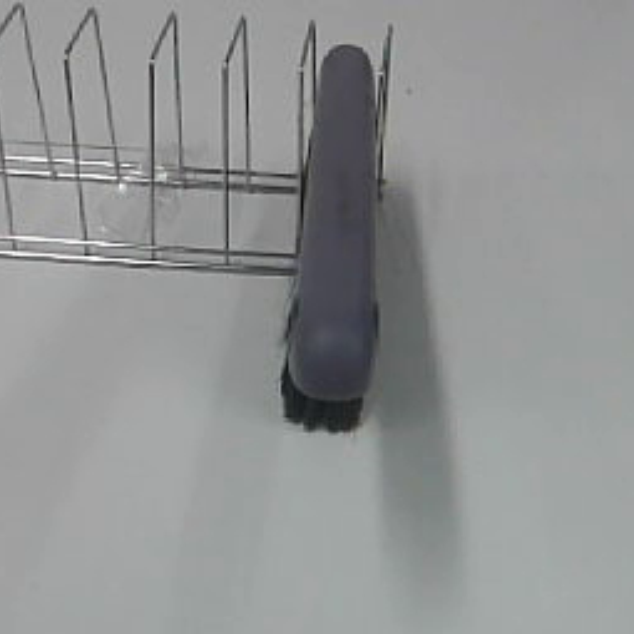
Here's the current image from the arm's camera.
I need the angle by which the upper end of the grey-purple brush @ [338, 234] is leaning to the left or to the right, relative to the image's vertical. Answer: 2° right.
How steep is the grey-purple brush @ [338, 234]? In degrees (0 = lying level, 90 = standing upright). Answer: 6°.
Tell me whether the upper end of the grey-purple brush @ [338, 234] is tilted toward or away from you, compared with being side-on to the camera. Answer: Away.
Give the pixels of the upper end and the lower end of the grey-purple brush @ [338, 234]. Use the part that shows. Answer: [346, 46] and [330, 408]
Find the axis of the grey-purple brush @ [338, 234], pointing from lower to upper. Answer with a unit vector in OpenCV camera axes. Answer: (0.03, -0.48, 0.88)
